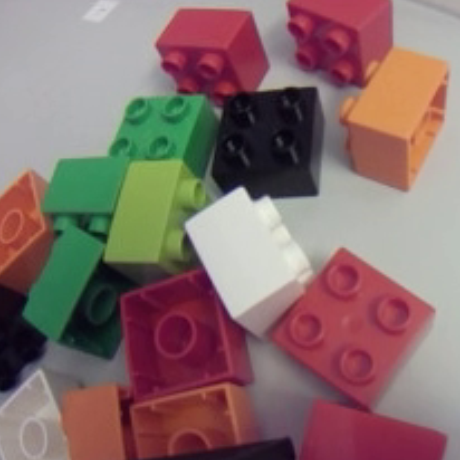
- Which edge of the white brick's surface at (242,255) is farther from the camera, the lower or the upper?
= upper
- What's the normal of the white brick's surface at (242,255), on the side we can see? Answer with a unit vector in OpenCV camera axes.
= x=-0.31, y=-0.38, z=-0.87
